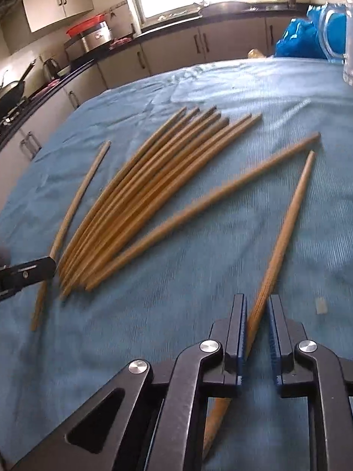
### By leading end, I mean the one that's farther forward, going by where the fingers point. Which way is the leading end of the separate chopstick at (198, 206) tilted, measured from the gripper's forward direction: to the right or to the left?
To the right.

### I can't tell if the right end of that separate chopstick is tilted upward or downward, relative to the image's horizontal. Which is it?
Upward.

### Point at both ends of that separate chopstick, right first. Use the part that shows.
(321, 136) and (85, 289)

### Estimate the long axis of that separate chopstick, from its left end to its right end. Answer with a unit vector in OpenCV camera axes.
[0.83, -0.56, -0.02]

